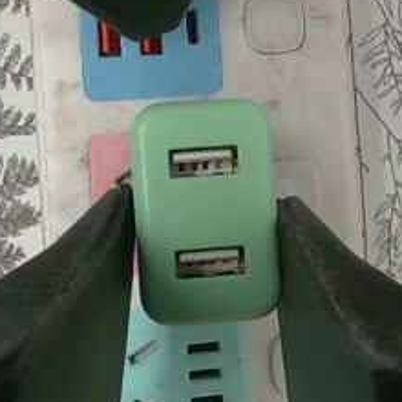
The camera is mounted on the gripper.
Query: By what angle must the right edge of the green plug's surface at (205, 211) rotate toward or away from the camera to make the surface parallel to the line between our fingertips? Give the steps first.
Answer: Normal (right, down, forward): x=0.05, y=0.03, z=-1.00
Line between the fingertips: x=1.00, y=0.01, z=-0.02
Result: turn it toward the camera by 4 degrees
